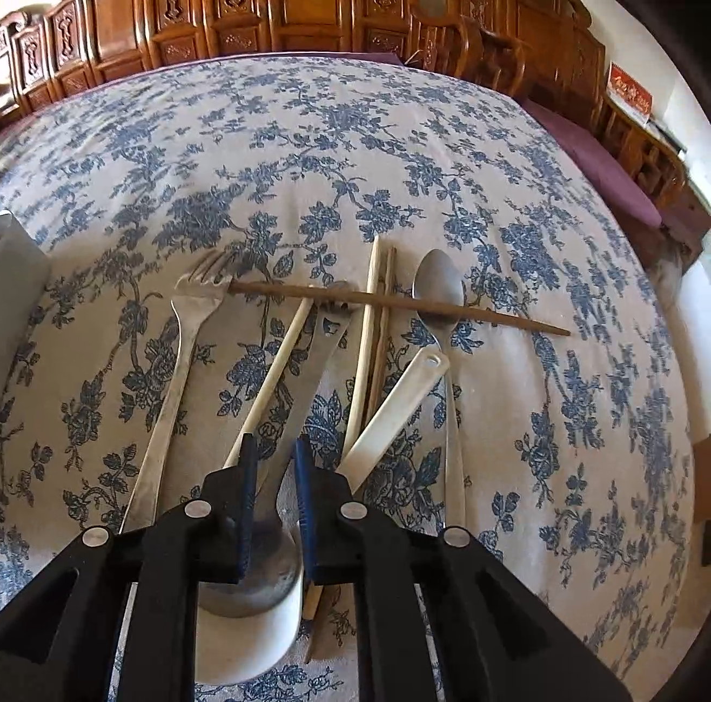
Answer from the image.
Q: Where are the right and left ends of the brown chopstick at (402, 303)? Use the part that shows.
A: (570, 334) and (228, 286)
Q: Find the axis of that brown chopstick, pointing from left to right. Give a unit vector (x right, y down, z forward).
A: x=0.99, y=0.10, z=0.13
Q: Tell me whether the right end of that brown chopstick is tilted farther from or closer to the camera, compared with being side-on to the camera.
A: Farther from the camera.
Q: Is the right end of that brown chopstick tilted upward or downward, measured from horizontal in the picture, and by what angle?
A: 8 deg downward.
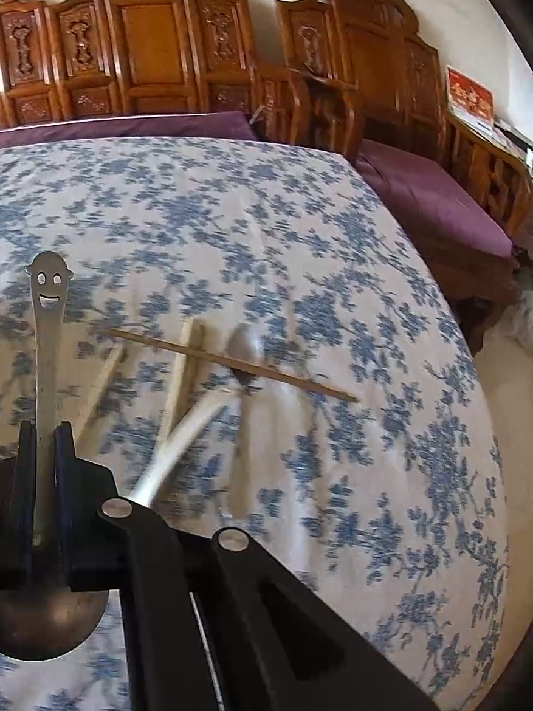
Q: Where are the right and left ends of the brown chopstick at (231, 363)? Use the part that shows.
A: (358, 399) and (101, 328)
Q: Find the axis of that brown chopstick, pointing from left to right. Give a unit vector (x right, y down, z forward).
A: x=0.96, y=0.25, z=0.11
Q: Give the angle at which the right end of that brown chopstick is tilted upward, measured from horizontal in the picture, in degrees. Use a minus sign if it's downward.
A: -16
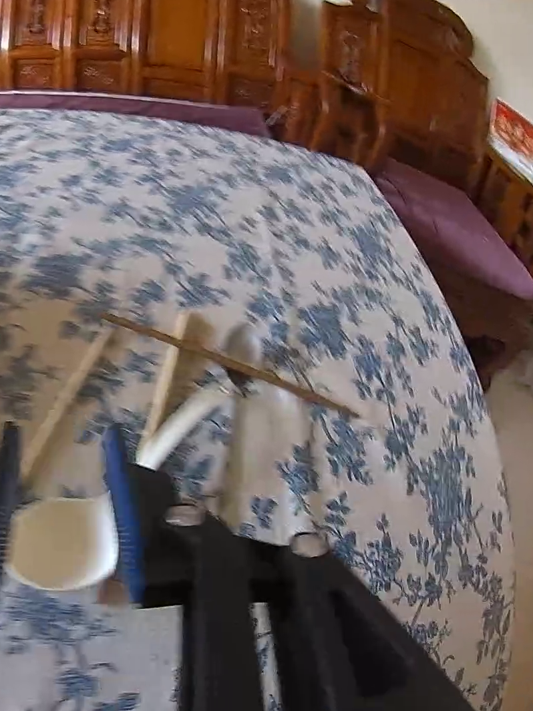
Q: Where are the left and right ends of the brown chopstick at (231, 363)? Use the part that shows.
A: (102, 314) and (357, 415)
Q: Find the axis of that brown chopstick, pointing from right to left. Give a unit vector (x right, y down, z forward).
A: x=-0.92, y=-0.36, z=-0.15
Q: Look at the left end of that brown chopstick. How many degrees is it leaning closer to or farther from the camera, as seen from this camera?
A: 5 deg closer to the camera.
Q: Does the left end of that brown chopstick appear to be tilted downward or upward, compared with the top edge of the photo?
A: Upward.
